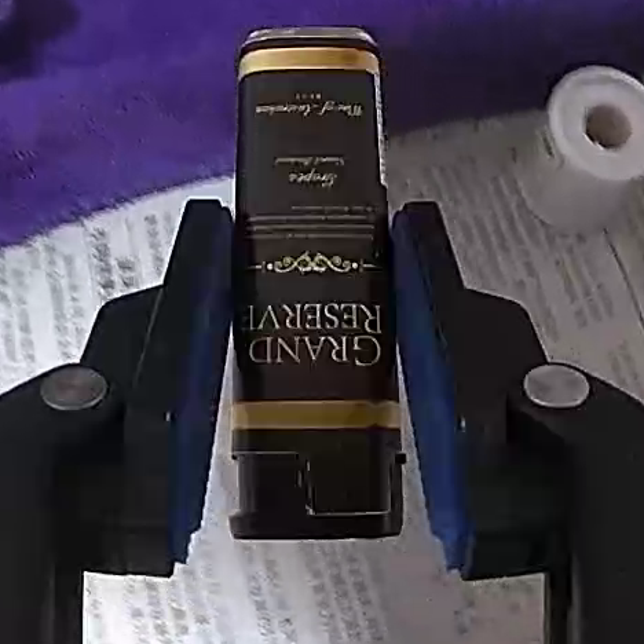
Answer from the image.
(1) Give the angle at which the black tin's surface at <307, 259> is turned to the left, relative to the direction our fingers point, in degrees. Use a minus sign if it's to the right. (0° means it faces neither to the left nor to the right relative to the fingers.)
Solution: 4
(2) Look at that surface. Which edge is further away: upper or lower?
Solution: The upper edge
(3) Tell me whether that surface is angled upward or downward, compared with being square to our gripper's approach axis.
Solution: Upward
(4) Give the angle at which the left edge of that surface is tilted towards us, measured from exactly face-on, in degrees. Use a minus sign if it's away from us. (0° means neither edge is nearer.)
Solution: -2
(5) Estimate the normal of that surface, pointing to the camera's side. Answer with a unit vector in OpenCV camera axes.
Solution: x=-0.02, y=-0.16, z=-0.99
